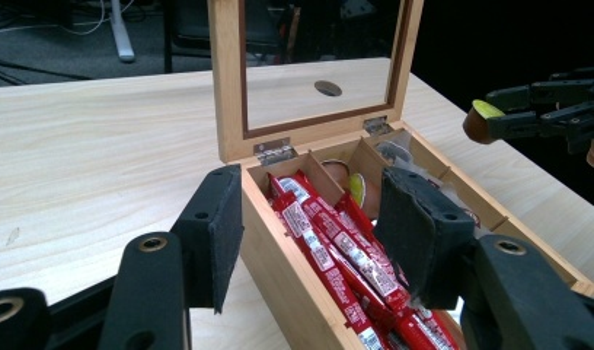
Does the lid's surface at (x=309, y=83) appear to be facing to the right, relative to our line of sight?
yep

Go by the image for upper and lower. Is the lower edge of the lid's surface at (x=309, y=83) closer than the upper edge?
nope

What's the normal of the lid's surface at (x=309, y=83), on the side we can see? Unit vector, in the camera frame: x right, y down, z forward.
[0.59, 0.46, -0.66]

